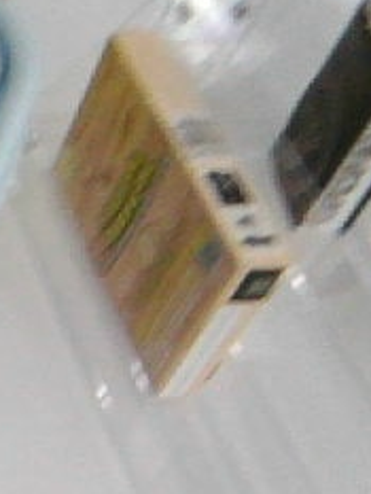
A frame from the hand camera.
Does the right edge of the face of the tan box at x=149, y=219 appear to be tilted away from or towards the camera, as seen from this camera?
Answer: Towards.
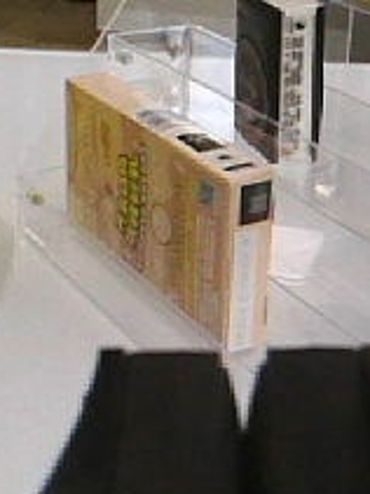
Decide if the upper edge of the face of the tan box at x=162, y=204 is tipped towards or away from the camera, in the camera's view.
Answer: Towards.
